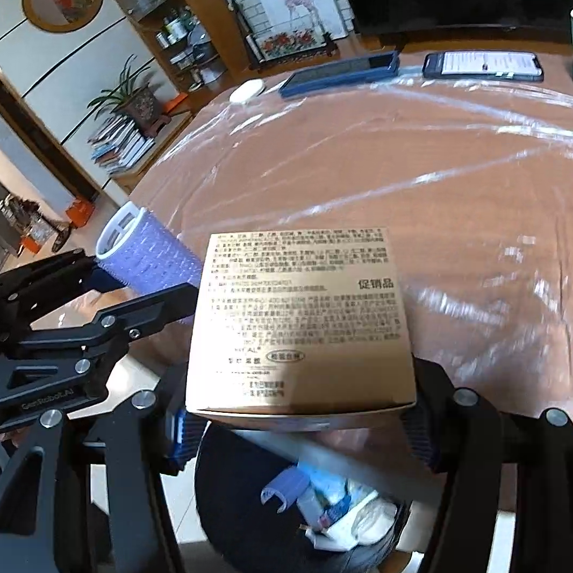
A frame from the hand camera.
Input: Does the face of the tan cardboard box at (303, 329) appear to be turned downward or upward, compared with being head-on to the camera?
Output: up
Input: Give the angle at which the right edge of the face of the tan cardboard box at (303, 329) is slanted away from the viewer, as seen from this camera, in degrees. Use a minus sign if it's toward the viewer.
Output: -4
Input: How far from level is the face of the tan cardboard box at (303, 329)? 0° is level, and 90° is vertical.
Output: 19 deg
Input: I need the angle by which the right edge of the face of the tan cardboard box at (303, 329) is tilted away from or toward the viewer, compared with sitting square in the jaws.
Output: toward by 4 deg
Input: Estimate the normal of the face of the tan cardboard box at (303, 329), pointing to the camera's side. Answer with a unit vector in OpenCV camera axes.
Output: [-0.11, -0.50, -0.86]
